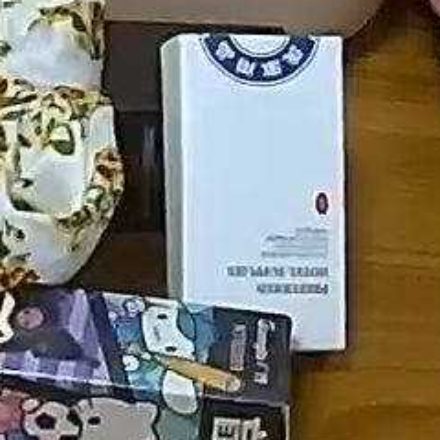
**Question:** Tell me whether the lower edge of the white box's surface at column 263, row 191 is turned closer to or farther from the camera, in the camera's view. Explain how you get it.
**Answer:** Normal (right, down, forward): [0.13, -0.12, -0.98]
Result: closer

